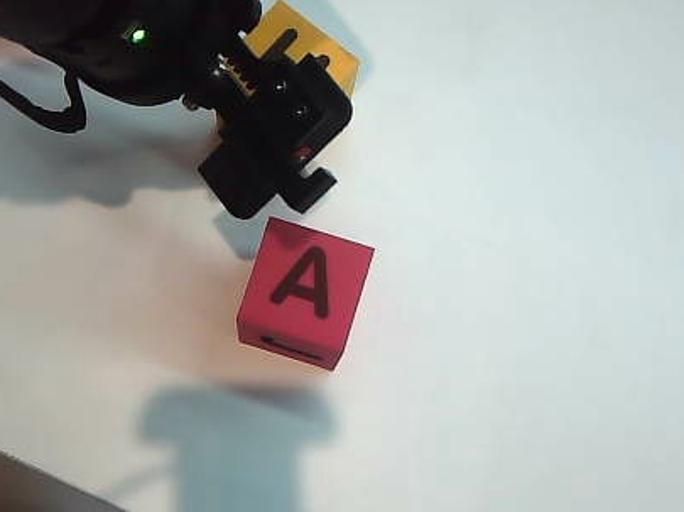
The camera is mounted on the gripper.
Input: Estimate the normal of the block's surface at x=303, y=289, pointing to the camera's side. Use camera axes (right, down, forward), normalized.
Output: [0.10, -0.30, -0.95]
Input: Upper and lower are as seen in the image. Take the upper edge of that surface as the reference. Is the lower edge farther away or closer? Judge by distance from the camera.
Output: Closer.
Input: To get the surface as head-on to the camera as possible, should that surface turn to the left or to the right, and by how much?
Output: Turn it to the left by 3°.
